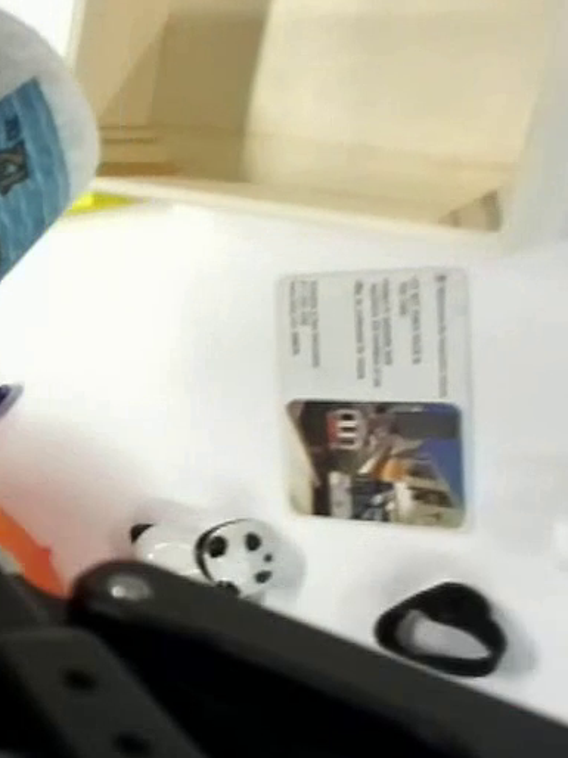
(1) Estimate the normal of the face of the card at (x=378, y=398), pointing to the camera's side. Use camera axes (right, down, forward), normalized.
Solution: [-0.31, 0.15, -0.94]
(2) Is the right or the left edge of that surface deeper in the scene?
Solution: The left edge
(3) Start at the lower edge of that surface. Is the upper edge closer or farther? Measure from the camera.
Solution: Closer
